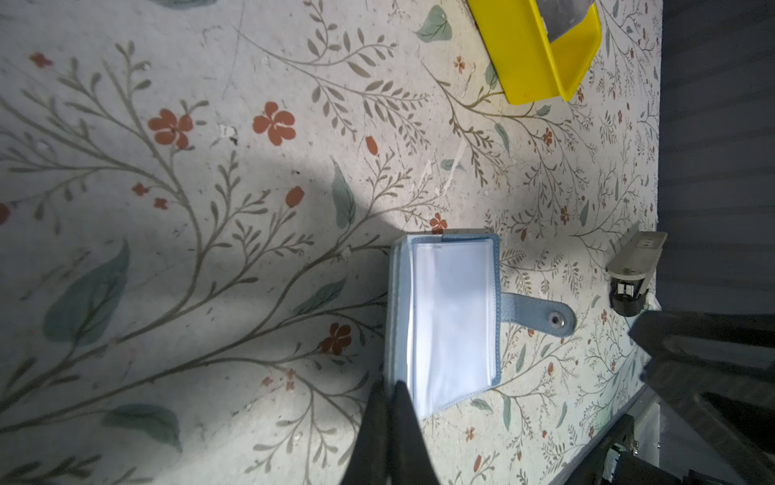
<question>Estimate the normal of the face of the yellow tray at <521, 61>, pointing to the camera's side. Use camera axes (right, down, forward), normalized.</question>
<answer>[-0.66, 0.72, -0.19]</answer>
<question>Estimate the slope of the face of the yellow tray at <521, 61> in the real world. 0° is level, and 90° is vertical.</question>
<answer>78°</answer>
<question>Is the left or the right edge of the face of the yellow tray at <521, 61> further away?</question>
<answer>Left</answer>
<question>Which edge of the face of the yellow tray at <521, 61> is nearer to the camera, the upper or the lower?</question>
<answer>Upper</answer>
